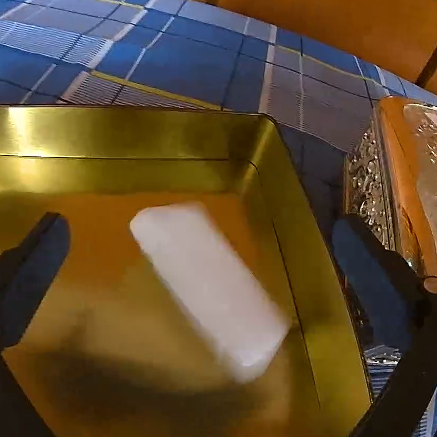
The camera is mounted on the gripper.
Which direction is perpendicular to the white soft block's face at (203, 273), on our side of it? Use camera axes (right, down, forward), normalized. x=0.18, y=-0.41, z=-0.90
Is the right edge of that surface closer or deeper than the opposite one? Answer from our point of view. Deeper.
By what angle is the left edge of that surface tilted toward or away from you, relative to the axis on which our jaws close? 7 deg toward me.
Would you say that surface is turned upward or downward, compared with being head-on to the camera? Upward.
